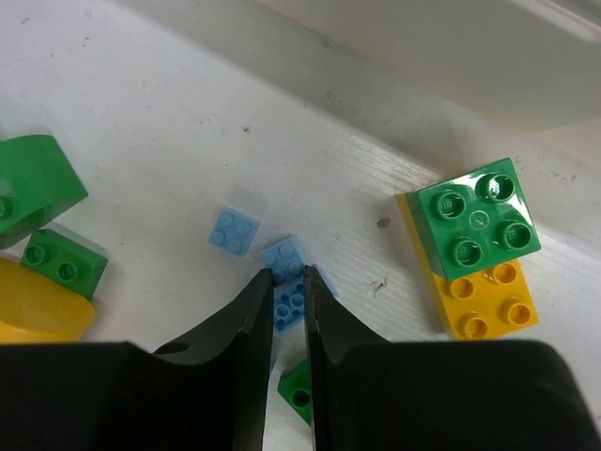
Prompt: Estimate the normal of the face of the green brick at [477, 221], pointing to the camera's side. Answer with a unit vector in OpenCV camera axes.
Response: [-0.09, 0.04, -1.00]

